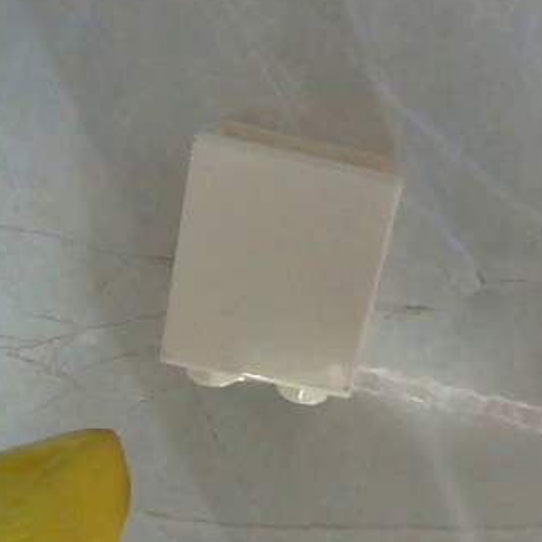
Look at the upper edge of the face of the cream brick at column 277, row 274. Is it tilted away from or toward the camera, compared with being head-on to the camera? Toward the camera
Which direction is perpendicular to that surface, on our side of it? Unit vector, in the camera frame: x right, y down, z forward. [-0.14, 0.32, -0.94]
